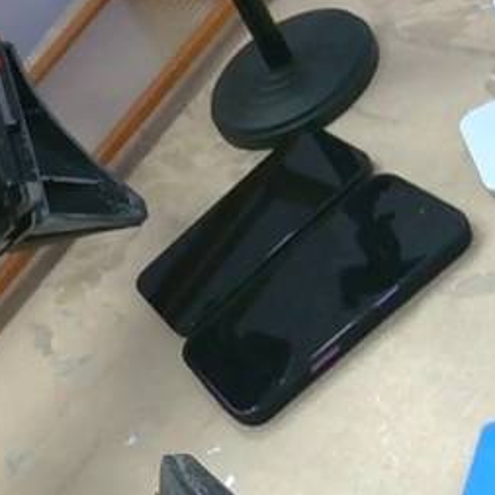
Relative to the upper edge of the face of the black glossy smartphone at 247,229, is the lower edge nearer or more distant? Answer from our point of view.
Nearer
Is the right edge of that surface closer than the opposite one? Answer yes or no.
Yes
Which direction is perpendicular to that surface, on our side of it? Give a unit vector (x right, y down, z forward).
[-0.45, -0.61, -0.65]
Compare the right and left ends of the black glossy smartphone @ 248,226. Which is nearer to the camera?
Left
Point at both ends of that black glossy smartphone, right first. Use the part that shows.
345,133 and 158,312
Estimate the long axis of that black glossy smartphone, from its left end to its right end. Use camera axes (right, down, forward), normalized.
[0.71, -0.69, 0.15]
